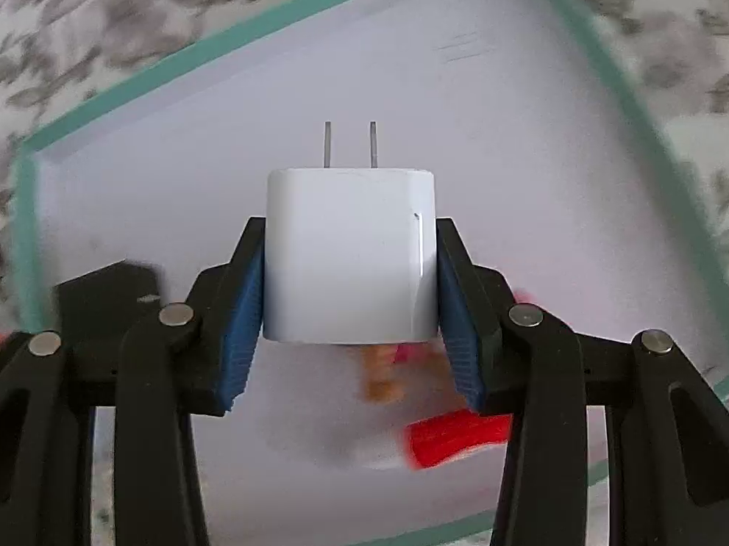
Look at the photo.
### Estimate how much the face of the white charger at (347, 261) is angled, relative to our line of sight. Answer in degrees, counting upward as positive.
2

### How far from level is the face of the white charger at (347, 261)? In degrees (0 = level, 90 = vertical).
11°.

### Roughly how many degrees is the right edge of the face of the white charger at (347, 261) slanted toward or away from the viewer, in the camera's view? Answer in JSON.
{"direction": "toward", "degrees": 2}

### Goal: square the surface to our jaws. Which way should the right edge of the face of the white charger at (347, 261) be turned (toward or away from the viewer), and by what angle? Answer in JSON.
{"turn": "away", "degrees": 3}

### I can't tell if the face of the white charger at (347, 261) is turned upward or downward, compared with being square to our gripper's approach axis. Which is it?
Up.

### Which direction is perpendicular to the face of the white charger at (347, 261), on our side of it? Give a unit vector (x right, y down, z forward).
(0.00, -0.01, -1.00)

